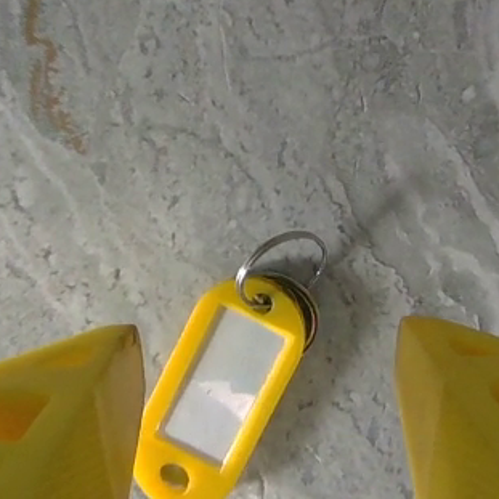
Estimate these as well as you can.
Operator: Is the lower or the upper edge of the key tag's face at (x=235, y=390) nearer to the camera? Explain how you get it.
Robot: Normal (right, down, forward): x=-0.12, y=0.26, z=-0.96
Result: Upper
